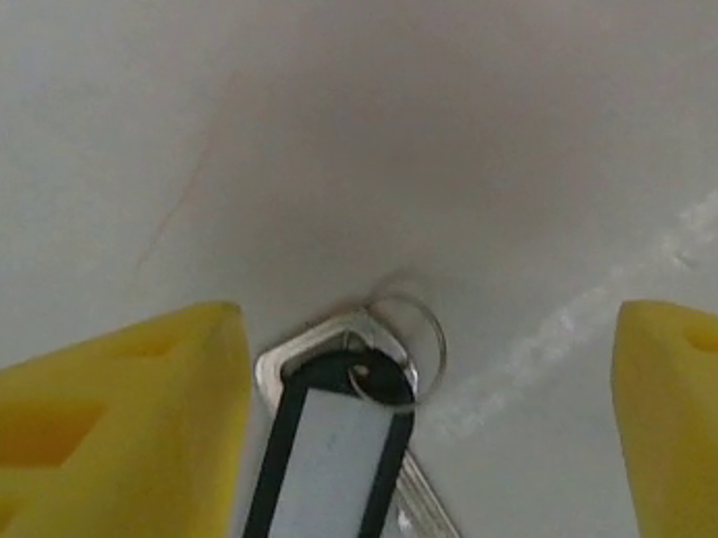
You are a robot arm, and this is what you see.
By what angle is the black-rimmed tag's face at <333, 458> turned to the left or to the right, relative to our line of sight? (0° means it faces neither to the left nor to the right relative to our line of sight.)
Left by 2 degrees.
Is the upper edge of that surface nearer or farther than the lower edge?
Nearer.
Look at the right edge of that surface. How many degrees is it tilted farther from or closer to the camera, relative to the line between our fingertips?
Farther by 4 degrees.
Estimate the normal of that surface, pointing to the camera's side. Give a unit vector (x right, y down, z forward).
[-0.01, 0.39, -0.92]
